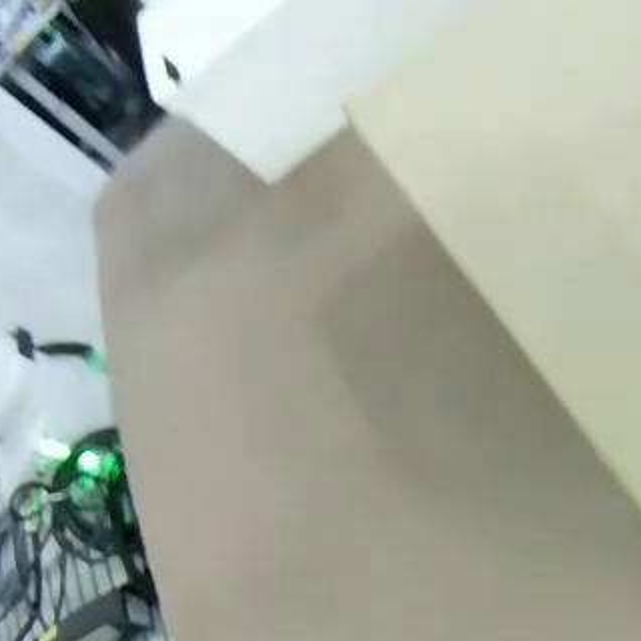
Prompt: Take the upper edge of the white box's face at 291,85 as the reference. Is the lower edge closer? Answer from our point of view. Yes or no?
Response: No

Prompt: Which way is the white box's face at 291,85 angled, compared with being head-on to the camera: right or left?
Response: Right

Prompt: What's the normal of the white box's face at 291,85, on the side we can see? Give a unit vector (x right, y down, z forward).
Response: [0.36, 0.67, -0.64]

